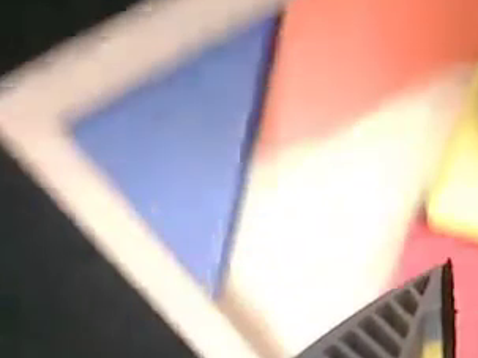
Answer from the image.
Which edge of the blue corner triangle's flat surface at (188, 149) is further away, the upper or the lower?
The lower edge

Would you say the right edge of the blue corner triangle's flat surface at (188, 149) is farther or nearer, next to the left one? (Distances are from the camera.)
Nearer

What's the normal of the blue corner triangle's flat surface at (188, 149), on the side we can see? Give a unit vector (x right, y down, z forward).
x=-0.17, y=0.46, z=-0.87

